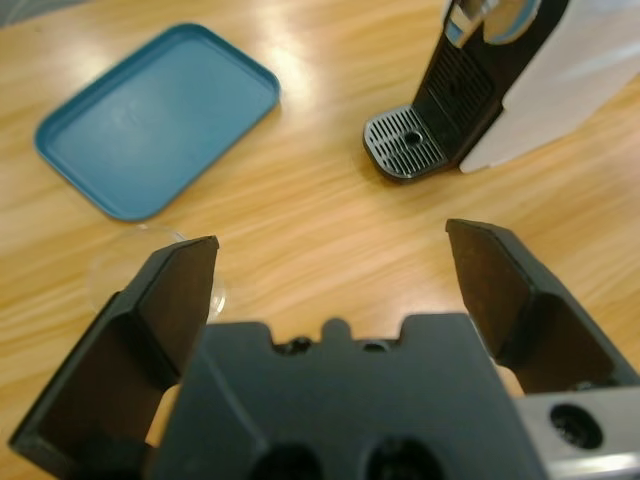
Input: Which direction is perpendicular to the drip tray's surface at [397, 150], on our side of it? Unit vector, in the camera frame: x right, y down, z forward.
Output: [0.06, -0.33, -0.94]
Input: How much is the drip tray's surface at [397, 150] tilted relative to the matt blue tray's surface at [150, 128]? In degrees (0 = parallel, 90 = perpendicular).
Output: 1 deg
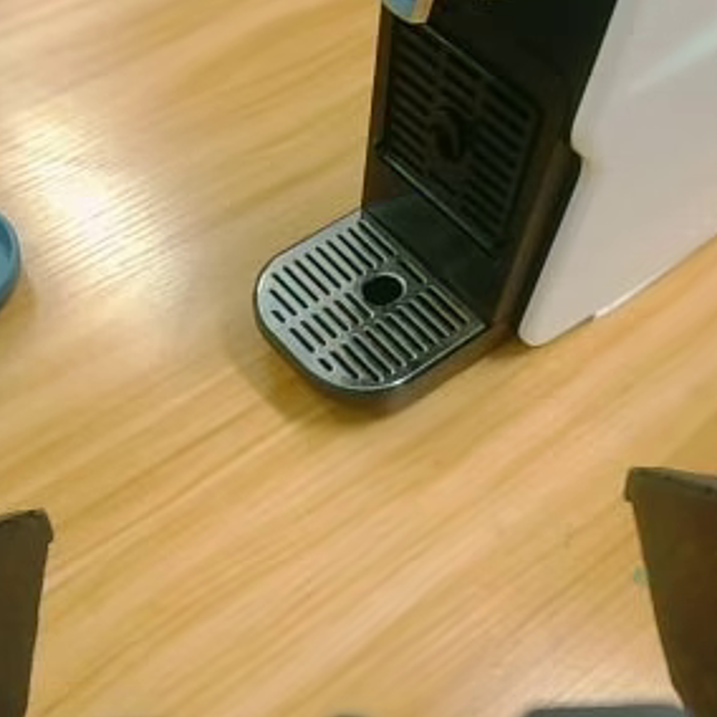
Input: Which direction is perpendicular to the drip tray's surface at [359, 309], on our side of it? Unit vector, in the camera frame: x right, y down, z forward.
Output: [0.09, -0.61, -0.79]
